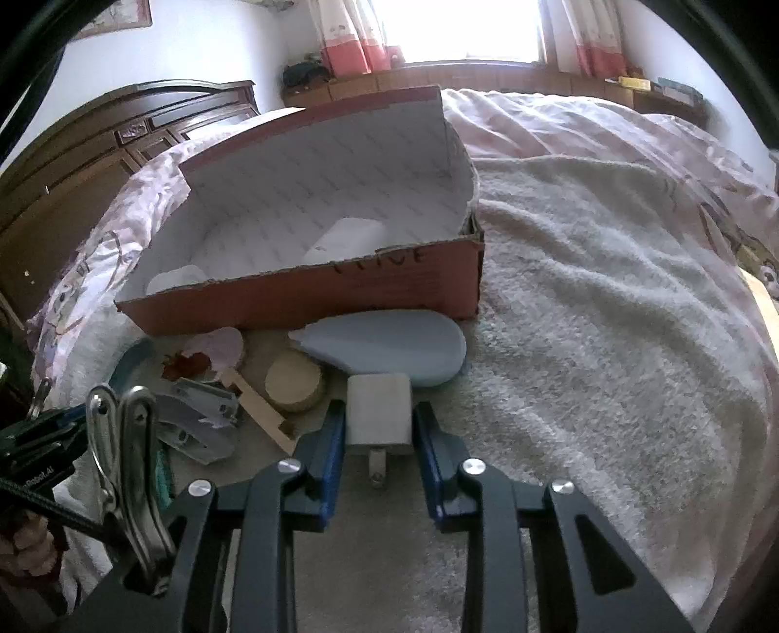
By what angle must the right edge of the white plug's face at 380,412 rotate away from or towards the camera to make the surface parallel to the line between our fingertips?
turn it 9 deg away from the camera

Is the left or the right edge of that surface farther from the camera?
the left edge

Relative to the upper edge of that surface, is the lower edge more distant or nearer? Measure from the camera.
nearer

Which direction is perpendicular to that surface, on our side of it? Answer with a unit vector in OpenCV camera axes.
x=-0.12, y=-0.60, z=-0.79

